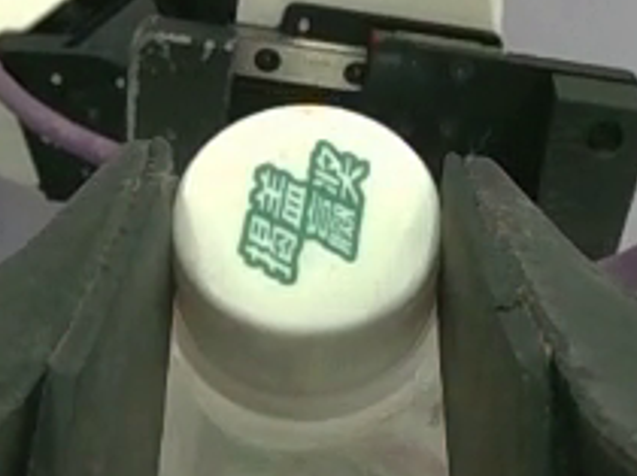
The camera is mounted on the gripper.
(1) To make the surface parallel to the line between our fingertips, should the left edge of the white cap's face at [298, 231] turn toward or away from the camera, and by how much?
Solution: turn it away from the camera by 3 degrees
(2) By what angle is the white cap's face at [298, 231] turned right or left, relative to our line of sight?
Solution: right by 2 degrees
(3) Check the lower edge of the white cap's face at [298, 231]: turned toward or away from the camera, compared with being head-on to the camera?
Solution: toward the camera
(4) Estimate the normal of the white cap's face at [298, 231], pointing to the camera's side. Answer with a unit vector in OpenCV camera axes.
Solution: (0.05, -0.47, -0.88)
